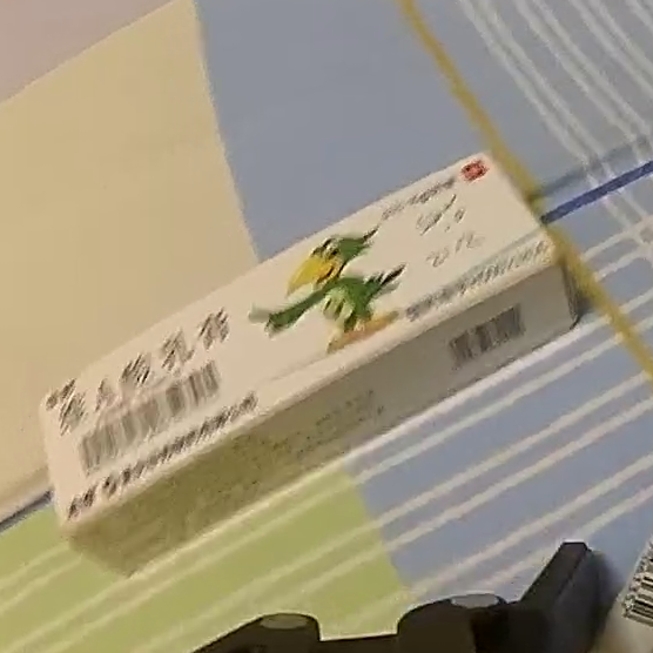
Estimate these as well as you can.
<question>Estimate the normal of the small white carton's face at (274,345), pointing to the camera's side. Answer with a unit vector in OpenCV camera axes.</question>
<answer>x=-0.34, y=-0.54, z=-0.77</answer>
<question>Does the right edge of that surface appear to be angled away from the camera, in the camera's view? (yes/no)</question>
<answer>no</answer>
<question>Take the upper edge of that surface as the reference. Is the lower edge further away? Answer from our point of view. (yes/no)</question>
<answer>no</answer>
